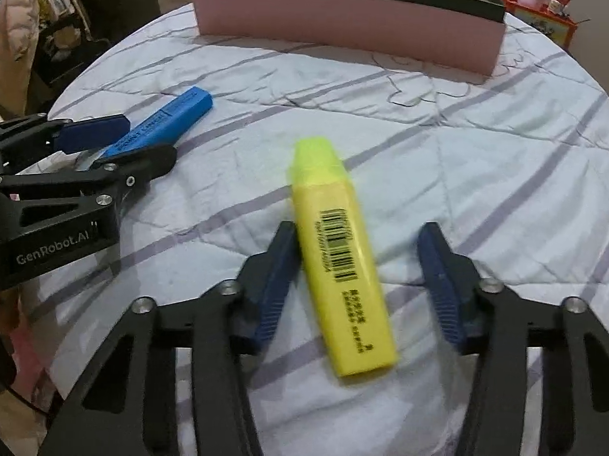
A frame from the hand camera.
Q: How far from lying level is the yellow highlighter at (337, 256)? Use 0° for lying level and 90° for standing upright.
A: 2 degrees
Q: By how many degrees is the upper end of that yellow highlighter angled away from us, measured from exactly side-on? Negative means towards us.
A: 27
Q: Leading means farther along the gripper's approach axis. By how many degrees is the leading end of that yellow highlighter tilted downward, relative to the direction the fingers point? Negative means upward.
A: -33
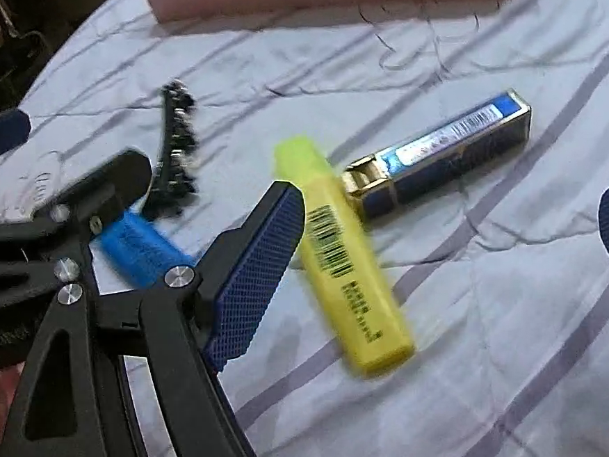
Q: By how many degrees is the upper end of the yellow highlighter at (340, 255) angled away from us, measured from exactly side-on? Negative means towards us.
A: 30
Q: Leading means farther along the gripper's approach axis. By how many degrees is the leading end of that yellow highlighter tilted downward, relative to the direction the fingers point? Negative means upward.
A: -26
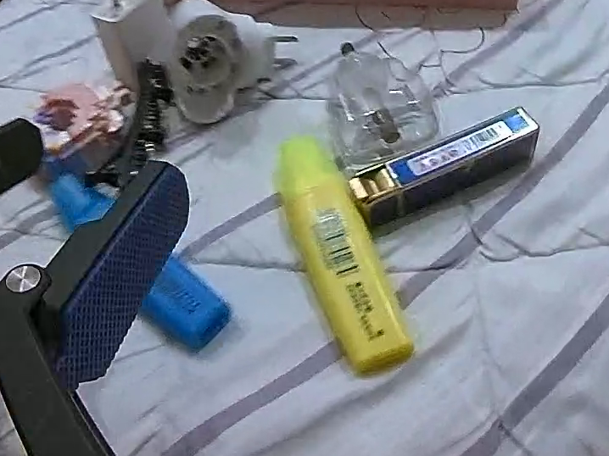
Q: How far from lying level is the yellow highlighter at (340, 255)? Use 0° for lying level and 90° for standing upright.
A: 2 degrees
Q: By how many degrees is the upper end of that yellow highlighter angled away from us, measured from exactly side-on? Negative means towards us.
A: 32
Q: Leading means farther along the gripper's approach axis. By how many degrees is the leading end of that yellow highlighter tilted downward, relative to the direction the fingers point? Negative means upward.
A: -20
